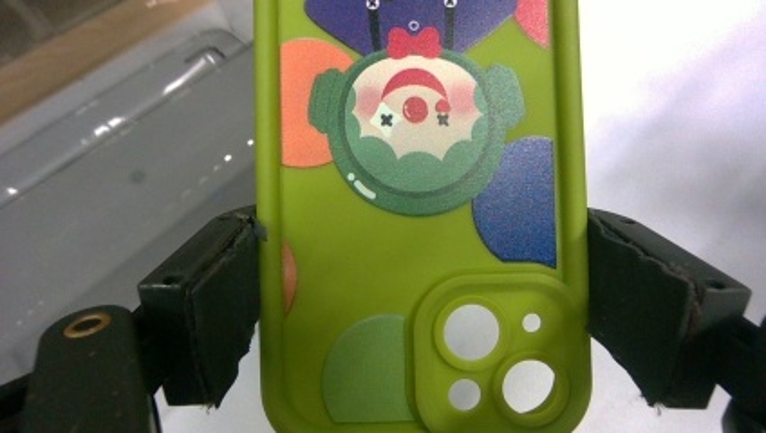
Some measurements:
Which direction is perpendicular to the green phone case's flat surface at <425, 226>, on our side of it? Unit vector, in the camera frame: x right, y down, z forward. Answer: [-0.02, -0.01, -1.00]
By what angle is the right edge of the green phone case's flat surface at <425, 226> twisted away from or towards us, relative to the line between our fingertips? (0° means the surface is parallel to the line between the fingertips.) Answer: 1 degree towards us
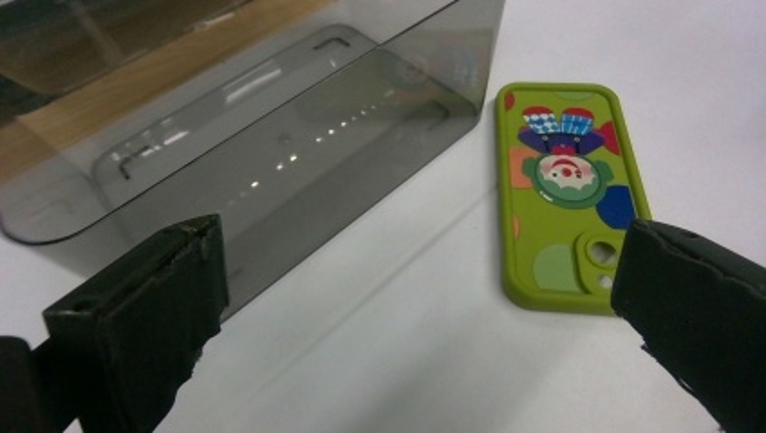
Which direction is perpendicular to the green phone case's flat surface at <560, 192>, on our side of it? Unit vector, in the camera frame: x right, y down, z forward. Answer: [-0.08, -0.53, -0.85]
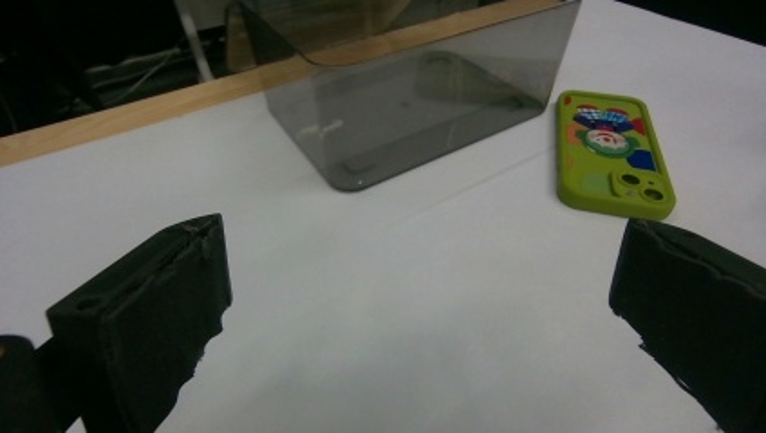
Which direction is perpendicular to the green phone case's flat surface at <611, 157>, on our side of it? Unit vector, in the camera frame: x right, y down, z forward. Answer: [-0.03, -0.70, -0.72]
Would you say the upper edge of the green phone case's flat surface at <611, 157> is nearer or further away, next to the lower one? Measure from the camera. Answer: Further away
